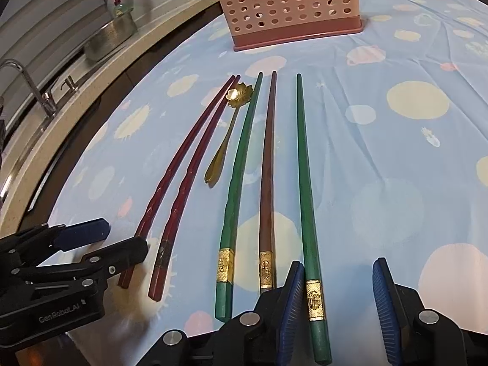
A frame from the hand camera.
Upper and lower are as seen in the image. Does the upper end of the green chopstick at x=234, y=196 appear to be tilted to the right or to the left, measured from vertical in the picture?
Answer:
right
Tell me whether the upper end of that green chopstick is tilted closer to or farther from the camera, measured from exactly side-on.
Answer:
farther
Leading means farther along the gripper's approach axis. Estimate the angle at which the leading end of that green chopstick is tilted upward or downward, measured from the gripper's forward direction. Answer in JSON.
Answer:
{"direction": "up", "degrees": 41}
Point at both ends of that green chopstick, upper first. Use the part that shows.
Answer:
x=261, y=72 and x=223, y=322
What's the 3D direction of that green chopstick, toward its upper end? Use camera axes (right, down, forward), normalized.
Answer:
(0.11, -0.77, 0.62)
